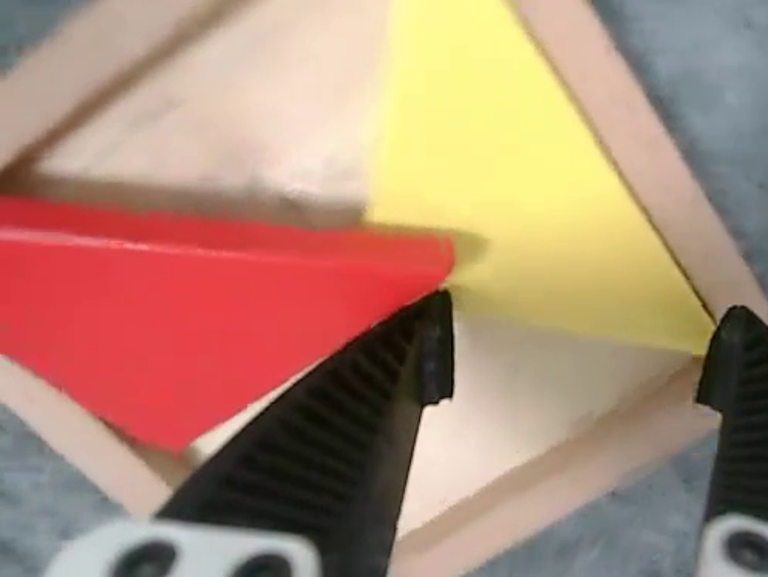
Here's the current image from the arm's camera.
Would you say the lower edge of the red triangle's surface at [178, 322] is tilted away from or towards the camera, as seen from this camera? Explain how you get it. Normal (right, down, forward): [-0.03, 0.66, -0.75]
Result: Away.
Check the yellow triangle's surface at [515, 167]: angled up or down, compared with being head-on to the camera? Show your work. Normal (right, down, forward): [-0.11, 0.45, -0.89]
Result: Down.
